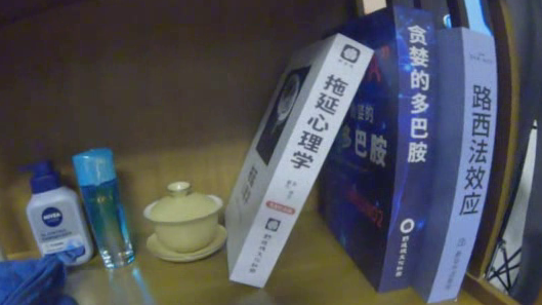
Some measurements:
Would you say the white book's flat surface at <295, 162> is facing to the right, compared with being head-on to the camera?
Yes
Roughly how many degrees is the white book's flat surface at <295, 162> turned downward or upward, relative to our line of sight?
8 degrees downward
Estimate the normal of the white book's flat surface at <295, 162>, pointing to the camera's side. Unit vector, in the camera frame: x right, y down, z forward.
(0.12, 0.10, -0.99)
